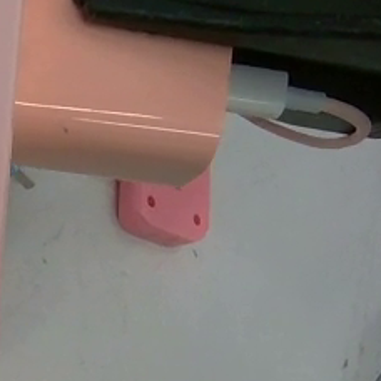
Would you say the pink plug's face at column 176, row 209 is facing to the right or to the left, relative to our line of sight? right
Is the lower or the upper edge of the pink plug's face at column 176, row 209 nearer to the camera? lower
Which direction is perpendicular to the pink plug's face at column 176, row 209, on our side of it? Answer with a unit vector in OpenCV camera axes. x=0.78, y=-0.20, z=-0.60
